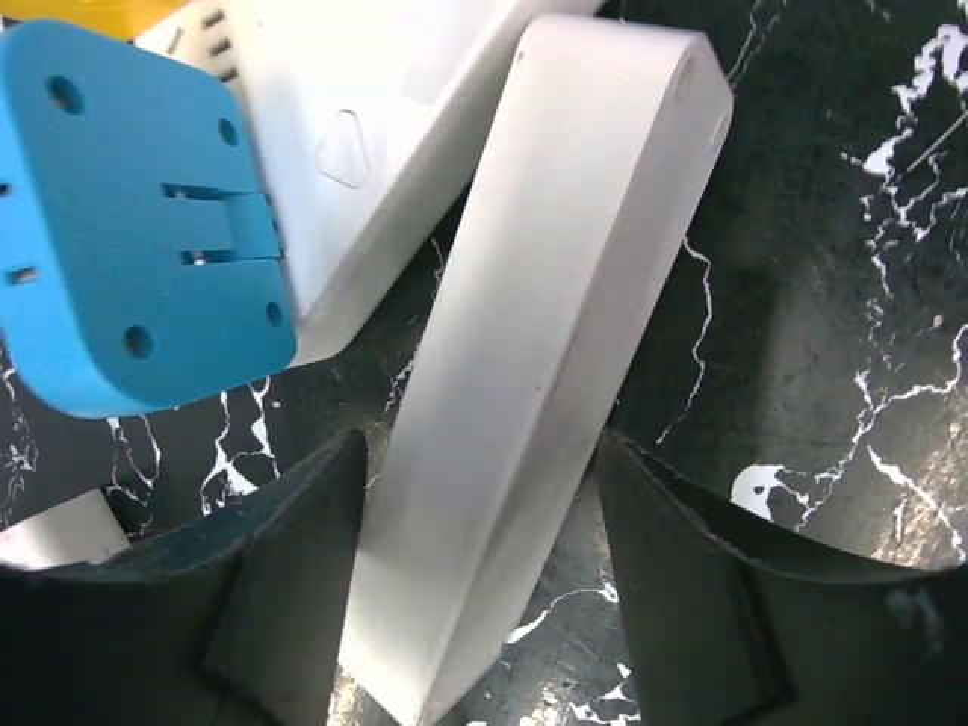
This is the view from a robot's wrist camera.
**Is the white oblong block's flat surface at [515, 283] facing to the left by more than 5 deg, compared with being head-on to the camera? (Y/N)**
Y

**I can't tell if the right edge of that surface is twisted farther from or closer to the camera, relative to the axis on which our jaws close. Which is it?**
closer

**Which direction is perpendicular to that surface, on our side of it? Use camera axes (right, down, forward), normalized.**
x=-0.45, y=0.11, z=-0.89

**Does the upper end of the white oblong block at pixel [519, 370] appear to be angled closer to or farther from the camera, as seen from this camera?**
closer

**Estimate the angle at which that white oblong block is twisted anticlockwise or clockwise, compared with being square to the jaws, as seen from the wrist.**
clockwise by 22 deg

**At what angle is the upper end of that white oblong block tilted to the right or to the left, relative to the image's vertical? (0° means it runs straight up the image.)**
right by 20 deg

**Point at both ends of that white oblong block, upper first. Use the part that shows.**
[648, 16] and [391, 718]

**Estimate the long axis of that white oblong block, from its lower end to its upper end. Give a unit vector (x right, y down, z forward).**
x=0.31, y=-0.91, z=-0.29

